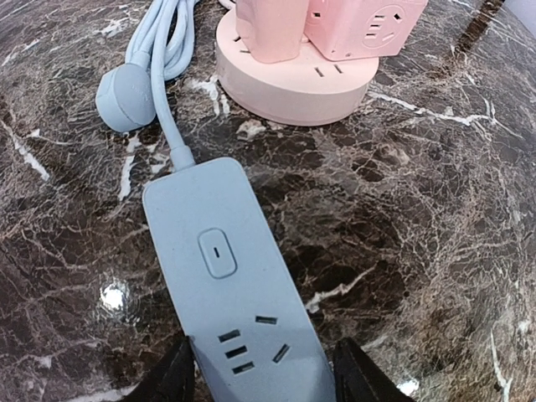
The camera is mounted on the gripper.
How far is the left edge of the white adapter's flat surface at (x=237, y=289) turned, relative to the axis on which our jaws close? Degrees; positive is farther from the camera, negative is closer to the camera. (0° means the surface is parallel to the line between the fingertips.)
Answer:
-5
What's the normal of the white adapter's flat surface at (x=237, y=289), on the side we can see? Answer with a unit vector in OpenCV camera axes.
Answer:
[0.09, -0.36, -0.93]
